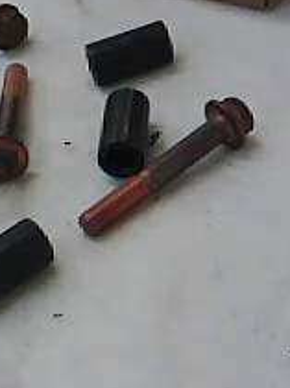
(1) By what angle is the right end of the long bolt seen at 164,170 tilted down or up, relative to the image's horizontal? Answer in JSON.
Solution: {"direction": "up", "degrees": 37}
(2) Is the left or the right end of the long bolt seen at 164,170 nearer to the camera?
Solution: left
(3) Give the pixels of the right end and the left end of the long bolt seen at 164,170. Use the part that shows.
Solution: 247,106 and 83,230
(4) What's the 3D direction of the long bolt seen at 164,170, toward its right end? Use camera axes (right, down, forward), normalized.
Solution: x=0.75, y=-0.57, z=0.35
